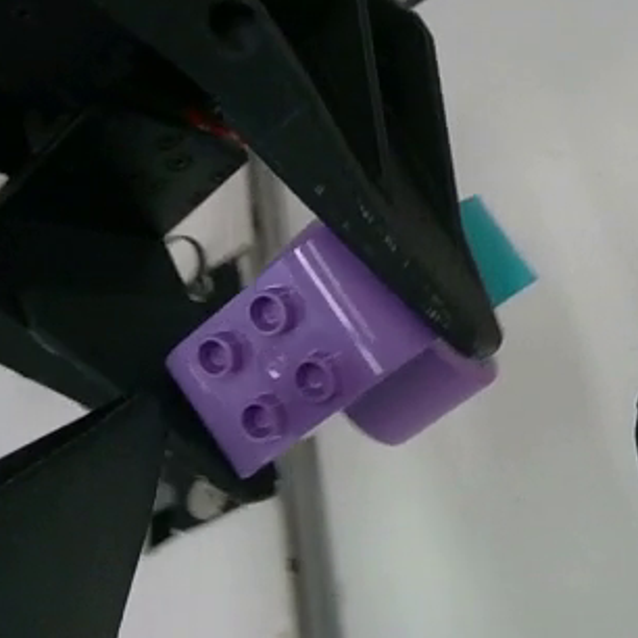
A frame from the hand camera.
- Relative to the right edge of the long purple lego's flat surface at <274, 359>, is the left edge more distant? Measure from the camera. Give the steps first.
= Normal (right, down, forward): (-0.45, 0.20, -0.87)
Result: yes
